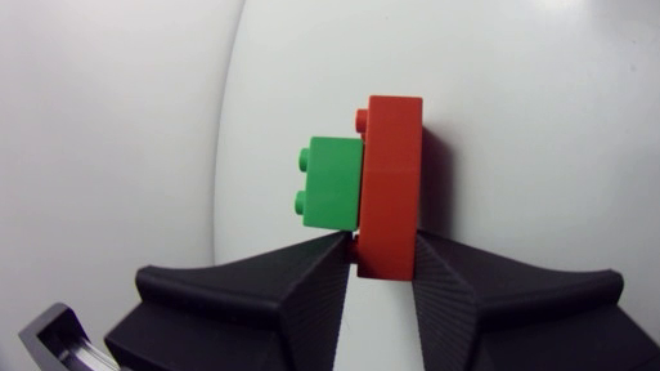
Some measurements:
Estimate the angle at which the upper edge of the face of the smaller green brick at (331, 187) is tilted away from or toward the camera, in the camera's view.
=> Away from the camera by 3°
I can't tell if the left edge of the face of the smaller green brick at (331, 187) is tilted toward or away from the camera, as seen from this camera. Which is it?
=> Away from the camera
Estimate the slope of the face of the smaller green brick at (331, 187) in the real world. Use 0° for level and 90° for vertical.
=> 42°
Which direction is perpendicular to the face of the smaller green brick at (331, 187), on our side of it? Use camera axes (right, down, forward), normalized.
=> [-0.30, -0.06, -0.95]
